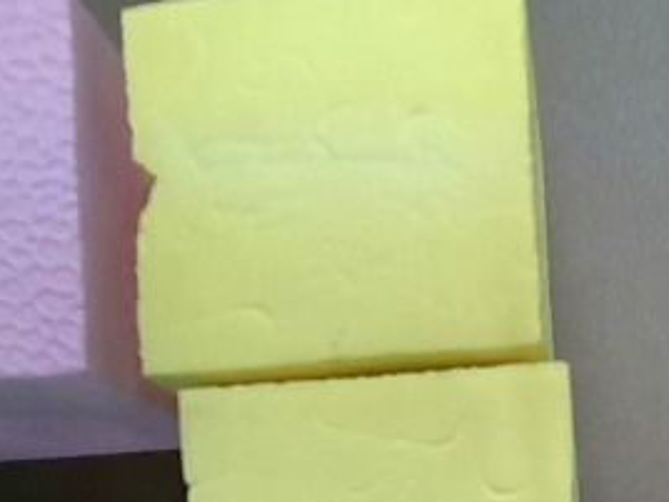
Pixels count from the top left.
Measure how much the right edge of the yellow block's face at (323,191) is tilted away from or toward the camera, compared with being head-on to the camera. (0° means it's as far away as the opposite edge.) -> 17 deg toward the camera
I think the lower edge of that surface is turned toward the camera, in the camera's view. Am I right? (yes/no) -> yes
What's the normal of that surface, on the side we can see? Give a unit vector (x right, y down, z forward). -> (-0.25, -0.36, -0.90)
